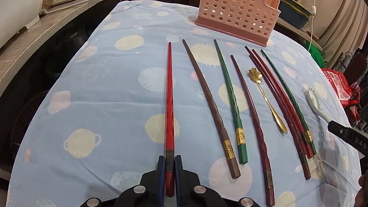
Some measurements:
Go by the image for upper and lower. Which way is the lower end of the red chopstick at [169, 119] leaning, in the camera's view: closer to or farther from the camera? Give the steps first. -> Ends: lower [169, 197]; upper [169, 42]
Axis, upper to lower (right, down, forward): [0.06, 0.76, -0.65]
Result: Closer.
